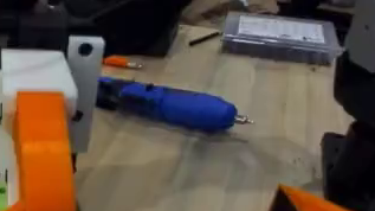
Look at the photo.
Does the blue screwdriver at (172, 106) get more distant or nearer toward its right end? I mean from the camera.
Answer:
Nearer.
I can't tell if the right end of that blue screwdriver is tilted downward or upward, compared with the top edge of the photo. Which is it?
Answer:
Down.
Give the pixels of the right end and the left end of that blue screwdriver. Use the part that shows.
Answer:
(252, 123) and (97, 89)
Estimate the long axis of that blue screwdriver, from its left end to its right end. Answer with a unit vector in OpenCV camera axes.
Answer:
[0.95, 0.22, -0.20]
